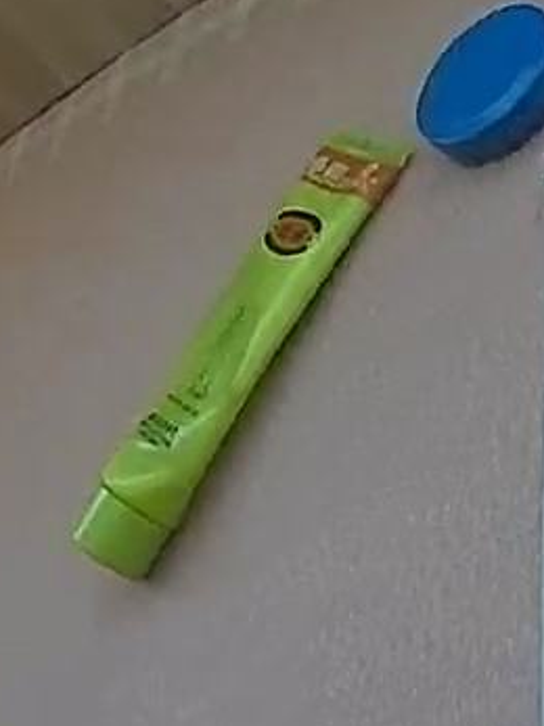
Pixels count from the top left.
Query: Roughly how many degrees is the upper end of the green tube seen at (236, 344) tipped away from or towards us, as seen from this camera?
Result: 6 degrees away
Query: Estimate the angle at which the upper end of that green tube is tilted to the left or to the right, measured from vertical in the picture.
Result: 32 degrees right
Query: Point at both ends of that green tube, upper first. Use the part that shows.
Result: (379, 129) and (106, 567)
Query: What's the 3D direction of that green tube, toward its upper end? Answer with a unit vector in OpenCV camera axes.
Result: x=0.53, y=-0.84, z=0.11
